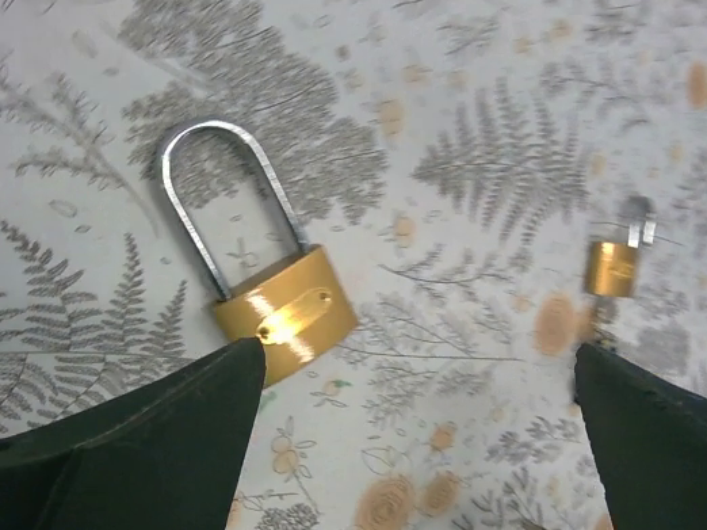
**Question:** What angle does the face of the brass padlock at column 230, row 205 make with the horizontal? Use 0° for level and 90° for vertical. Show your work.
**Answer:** Normal (right, down, forward): x=0.51, y=0.10, z=-0.85
Up: x=0.51, y=0.10, z=-0.85
Result: 0°.

